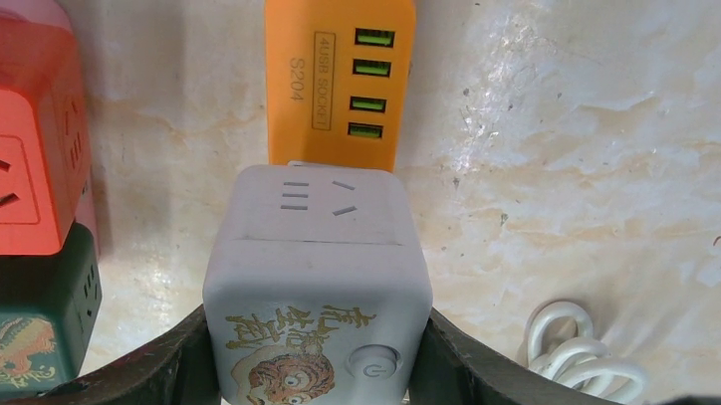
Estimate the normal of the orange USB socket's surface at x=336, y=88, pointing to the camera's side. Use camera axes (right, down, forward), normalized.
(-0.05, 0.52, -0.85)
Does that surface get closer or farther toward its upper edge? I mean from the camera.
Closer.
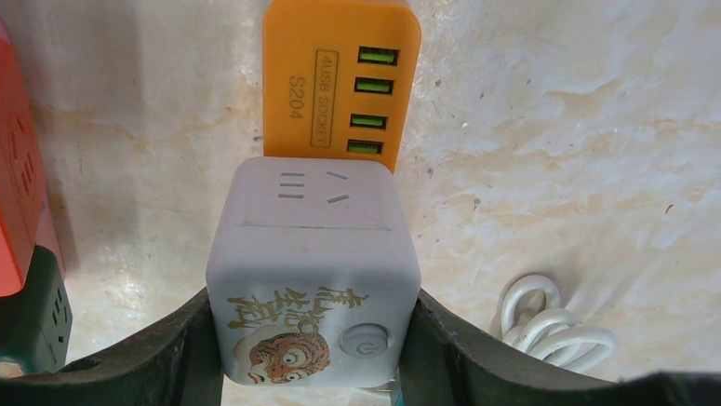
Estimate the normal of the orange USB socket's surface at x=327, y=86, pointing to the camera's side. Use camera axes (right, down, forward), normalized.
(0.08, 0.57, -0.82)
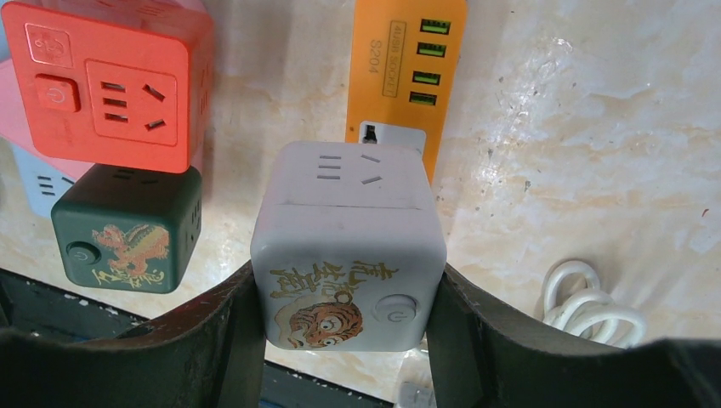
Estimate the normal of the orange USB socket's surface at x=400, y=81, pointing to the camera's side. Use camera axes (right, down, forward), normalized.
(-0.20, 0.49, -0.85)
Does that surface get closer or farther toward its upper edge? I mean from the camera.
Closer.
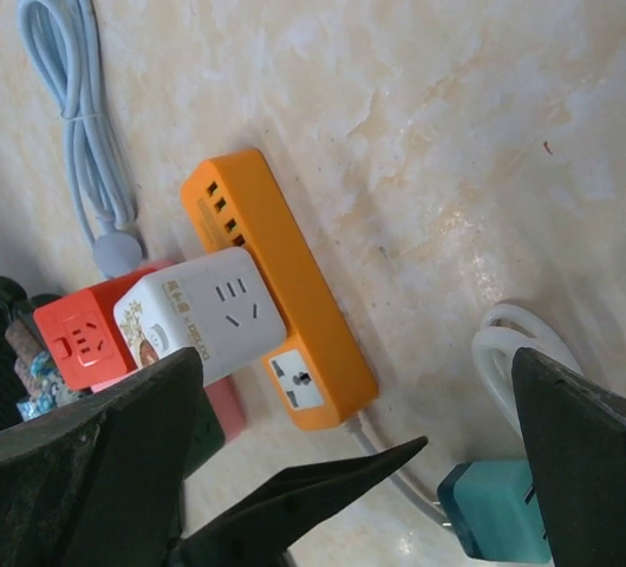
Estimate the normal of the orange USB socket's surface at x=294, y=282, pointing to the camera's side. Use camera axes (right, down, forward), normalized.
(0.49, -0.26, -0.83)
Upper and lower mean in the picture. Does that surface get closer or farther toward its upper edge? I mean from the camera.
Farther.
